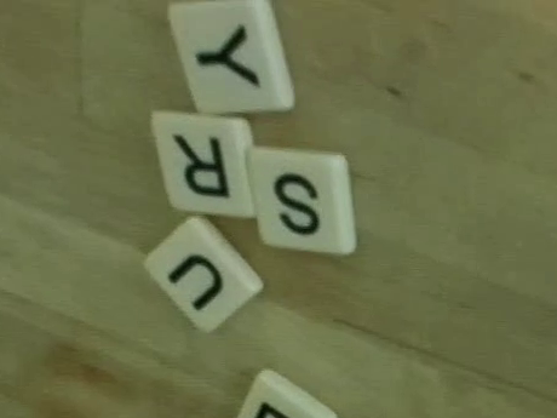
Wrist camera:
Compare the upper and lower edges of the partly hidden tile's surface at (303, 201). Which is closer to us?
the upper edge
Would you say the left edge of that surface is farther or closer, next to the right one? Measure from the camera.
farther
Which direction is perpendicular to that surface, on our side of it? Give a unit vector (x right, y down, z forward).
[-0.52, 0.26, -0.81]
